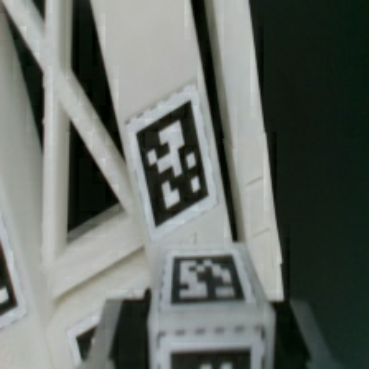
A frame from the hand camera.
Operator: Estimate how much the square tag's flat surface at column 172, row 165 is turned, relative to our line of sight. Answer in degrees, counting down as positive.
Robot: 7
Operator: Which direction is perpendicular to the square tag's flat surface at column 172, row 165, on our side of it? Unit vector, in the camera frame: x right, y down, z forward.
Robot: x=0.05, y=0.16, z=-0.99
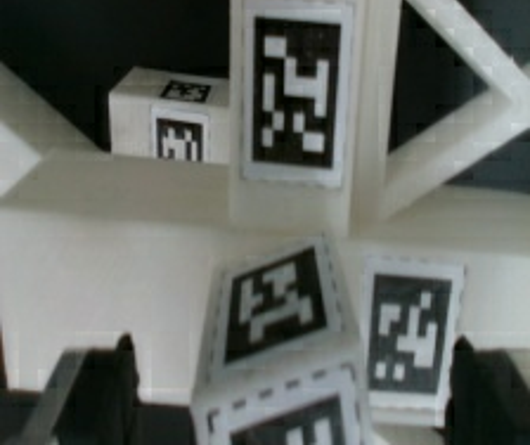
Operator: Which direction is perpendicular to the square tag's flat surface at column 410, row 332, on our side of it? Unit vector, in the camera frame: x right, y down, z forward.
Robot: x=-0.03, y=0.37, z=-0.93
